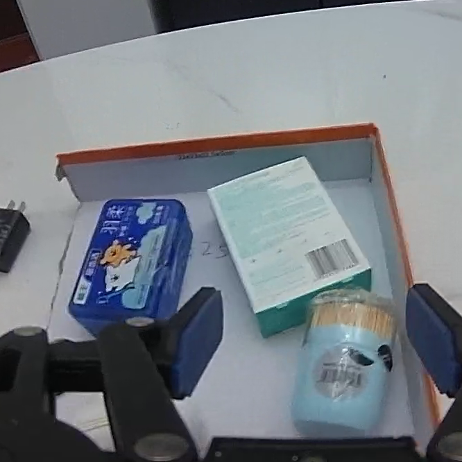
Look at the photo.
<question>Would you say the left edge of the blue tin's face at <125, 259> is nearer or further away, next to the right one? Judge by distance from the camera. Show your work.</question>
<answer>Normal (right, down, forward): x=-0.20, y=-0.60, z=-0.78
Result: further away</answer>
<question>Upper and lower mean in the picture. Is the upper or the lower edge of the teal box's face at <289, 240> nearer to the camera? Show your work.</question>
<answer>Normal (right, down, forward): x=-0.18, y=-0.60, z=-0.78
Result: the lower edge</answer>
